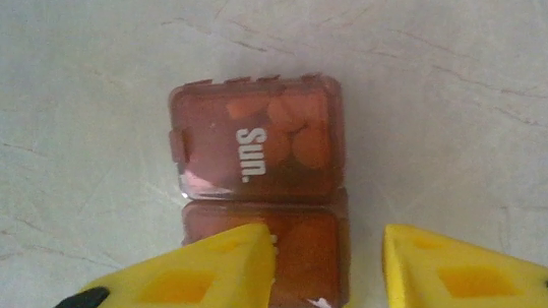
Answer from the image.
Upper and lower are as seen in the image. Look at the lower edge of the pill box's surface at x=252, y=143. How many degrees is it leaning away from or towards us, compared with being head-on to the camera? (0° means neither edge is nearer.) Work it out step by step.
Normal (right, down, forward): x=-0.30, y=0.29, z=-0.91
Result: away from us by 16°

